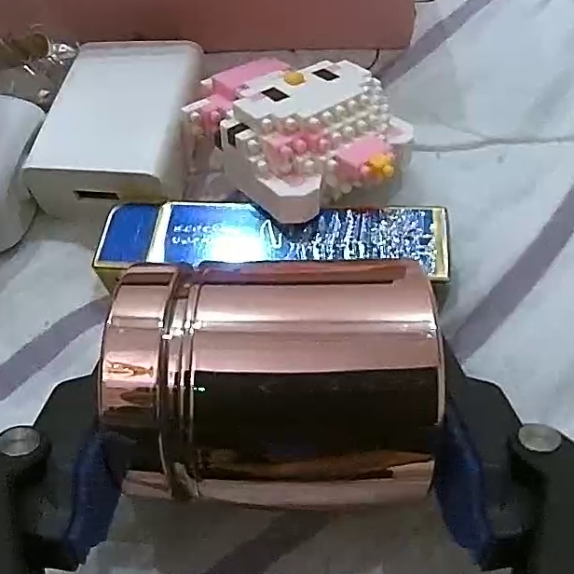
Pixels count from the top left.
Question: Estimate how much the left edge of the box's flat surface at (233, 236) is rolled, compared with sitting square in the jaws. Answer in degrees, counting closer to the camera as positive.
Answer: -6

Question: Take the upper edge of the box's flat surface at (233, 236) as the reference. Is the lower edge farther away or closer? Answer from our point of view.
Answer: closer

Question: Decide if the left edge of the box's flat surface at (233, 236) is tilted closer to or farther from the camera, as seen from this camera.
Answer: farther

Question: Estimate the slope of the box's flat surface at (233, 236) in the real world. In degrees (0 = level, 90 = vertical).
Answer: 2°

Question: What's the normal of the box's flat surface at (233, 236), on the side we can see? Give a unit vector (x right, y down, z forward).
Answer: x=-0.09, y=-0.45, z=-0.89

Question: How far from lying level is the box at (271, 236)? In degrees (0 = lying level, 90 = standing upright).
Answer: 2°

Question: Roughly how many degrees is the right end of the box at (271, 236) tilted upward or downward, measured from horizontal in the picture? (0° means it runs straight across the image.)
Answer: 0°

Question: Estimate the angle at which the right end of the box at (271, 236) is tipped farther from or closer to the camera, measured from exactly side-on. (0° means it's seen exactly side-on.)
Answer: 8° closer

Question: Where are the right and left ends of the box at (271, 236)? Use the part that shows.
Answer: (449, 236) and (92, 234)

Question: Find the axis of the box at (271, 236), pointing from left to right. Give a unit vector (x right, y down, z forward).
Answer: x=0.99, y=0.01, z=-0.11

